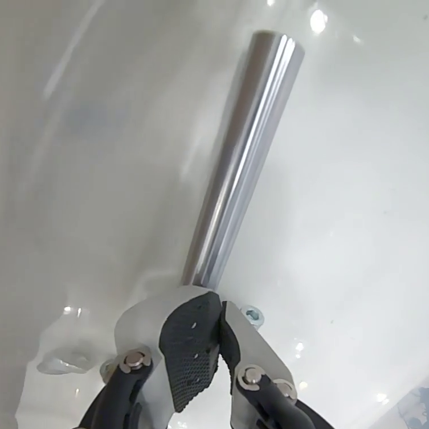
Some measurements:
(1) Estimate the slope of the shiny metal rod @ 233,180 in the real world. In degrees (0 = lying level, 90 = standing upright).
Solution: 2°
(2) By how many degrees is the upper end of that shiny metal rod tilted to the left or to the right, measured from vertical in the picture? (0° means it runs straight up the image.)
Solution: right by 19°
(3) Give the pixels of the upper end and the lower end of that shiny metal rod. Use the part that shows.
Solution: 283,34 and 197,288
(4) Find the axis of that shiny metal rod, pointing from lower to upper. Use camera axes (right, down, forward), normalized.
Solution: (0.31, -0.93, -0.20)
